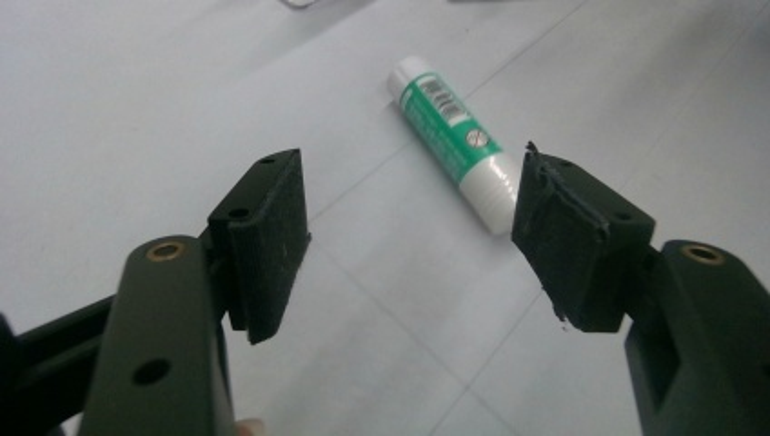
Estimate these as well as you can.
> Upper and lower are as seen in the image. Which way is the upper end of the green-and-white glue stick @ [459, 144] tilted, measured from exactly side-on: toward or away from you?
Away.
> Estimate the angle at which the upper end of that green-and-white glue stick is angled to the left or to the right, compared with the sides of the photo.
37 deg left.
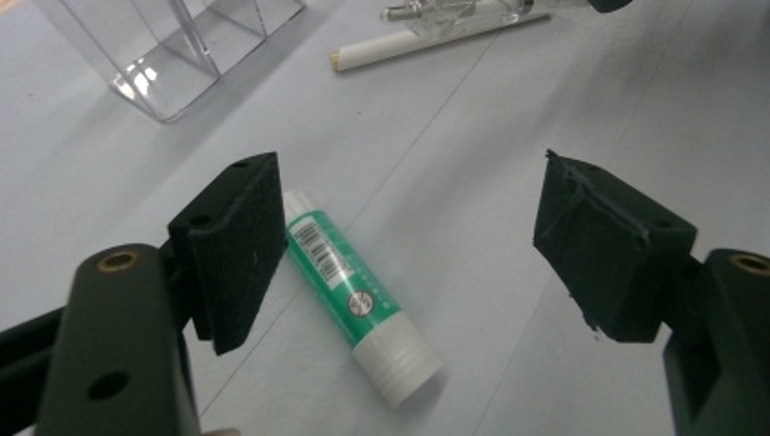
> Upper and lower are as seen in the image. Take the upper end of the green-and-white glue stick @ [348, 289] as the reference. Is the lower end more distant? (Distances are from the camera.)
No.
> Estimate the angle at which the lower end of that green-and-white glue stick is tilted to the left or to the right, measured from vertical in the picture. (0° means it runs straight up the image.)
35 deg right.
